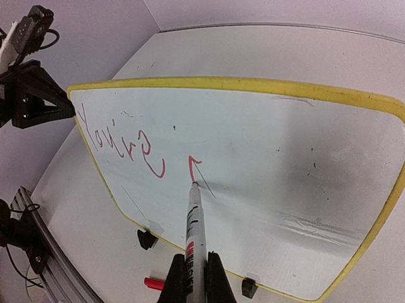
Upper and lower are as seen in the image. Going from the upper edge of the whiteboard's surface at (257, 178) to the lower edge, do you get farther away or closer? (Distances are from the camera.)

farther away

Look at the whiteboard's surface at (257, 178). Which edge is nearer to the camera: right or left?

right

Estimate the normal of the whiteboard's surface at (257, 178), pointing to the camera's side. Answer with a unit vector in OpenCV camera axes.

x=-0.55, y=0.52, z=-0.66

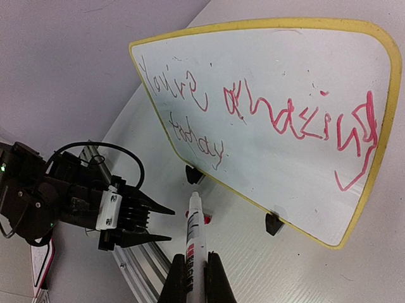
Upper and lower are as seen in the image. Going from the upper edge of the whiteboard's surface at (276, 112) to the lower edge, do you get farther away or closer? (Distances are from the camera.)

farther away

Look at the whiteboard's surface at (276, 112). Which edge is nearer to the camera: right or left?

right

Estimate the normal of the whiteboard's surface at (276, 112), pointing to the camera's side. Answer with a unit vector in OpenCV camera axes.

x=-0.72, y=0.58, z=-0.38

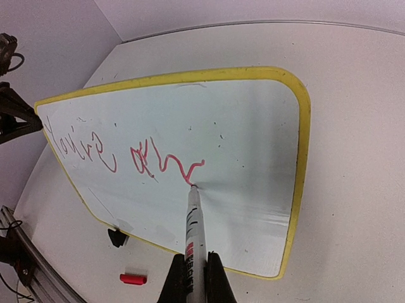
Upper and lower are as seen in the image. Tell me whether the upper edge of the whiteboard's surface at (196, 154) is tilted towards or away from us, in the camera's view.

towards

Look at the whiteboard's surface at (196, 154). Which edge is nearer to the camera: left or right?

right

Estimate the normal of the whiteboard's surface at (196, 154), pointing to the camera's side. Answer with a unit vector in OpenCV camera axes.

x=-0.42, y=0.54, z=-0.73

